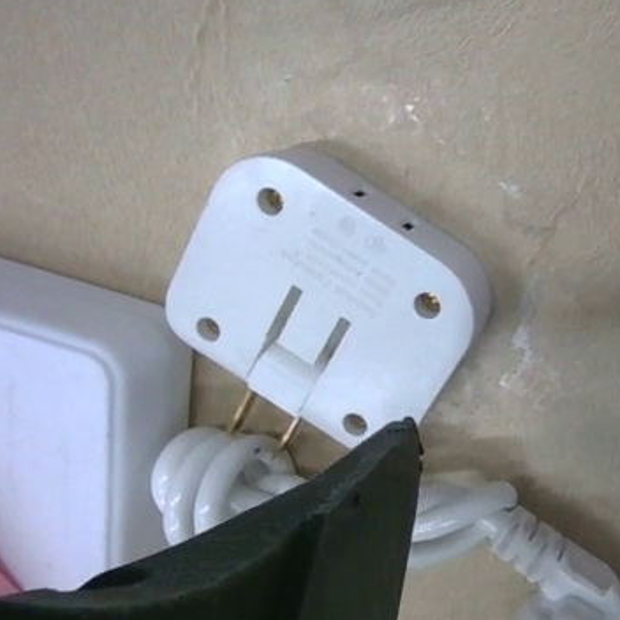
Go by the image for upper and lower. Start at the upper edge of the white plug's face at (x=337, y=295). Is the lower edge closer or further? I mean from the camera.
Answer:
further
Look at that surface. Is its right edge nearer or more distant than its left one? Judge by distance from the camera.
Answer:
nearer
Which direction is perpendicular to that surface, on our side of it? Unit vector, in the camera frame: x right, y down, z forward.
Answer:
x=-0.45, y=0.31, z=-0.84
